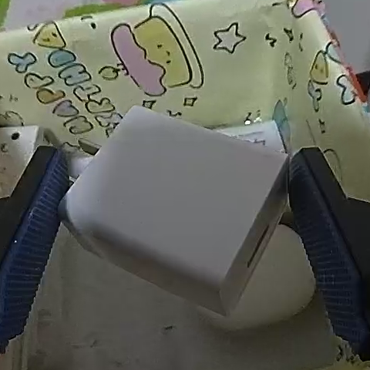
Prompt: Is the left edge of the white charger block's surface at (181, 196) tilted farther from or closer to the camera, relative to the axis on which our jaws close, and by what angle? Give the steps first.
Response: Normal (right, down, forward): (-0.12, -0.42, -0.90)
Line between the fingertips: (1.00, 0.00, 0.02)
Result: 8 deg farther

